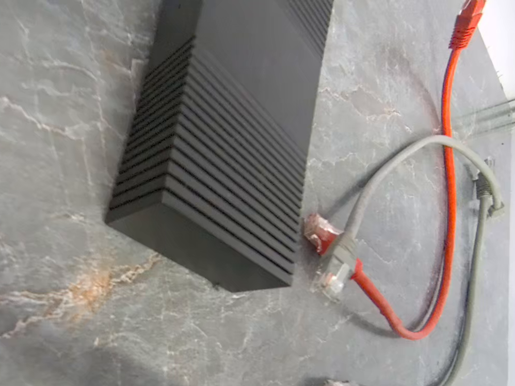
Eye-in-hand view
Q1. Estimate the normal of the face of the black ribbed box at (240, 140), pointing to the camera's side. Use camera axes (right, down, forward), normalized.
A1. [0.81, -0.22, -0.54]

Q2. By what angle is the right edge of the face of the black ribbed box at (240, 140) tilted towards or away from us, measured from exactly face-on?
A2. 55 degrees away

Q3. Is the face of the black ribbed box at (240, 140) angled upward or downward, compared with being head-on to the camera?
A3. up

